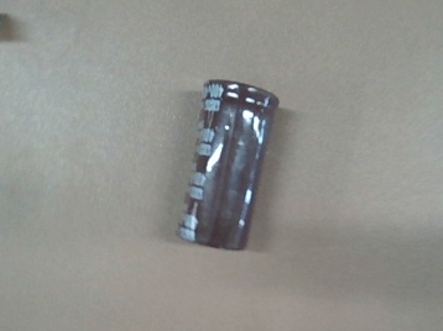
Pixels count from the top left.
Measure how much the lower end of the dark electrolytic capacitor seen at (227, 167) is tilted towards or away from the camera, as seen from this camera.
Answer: 2° towards the camera.
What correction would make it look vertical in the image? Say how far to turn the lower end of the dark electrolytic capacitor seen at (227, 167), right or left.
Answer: Turn it 12° right.
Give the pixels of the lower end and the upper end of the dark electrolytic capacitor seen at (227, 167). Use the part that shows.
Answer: (210, 245) and (245, 84)
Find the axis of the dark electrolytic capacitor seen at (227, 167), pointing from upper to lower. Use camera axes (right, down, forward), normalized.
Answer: [-0.22, 0.97, -0.03]
